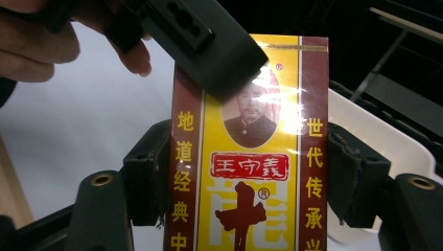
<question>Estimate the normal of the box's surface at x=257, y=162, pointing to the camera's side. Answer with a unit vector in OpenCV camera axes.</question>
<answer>x=0.01, y=-0.09, z=-1.00</answer>
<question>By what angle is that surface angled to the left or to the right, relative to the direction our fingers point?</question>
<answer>0°.</answer>
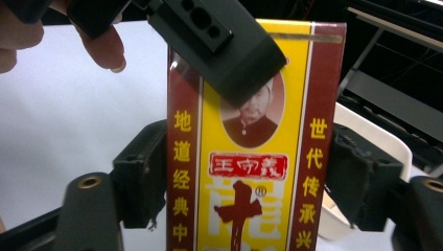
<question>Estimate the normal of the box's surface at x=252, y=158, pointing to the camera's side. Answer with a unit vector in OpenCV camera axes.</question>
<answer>x=0.00, y=0.10, z=-1.00</answer>
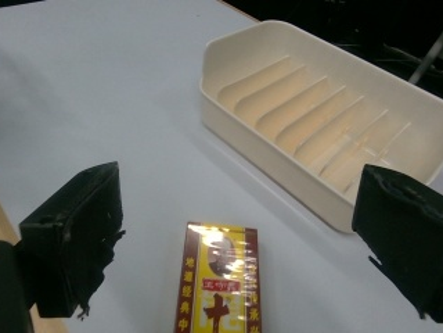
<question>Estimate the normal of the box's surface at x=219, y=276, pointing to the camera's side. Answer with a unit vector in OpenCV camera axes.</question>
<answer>x=0.12, y=-0.65, z=-0.75</answer>
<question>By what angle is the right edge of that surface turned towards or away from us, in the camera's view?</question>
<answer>Away from us by 7°.</answer>
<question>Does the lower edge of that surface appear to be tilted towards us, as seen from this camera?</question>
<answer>Yes.</answer>
